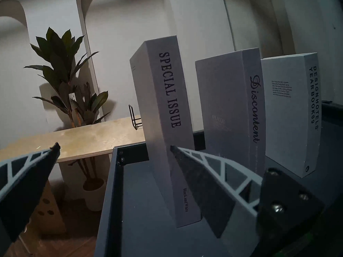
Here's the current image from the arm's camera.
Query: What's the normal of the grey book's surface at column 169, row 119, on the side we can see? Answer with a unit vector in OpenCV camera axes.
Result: [0.35, 0.25, -0.90]
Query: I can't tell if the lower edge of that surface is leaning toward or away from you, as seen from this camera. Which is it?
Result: away
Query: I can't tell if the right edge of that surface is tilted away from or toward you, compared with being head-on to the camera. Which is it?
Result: away
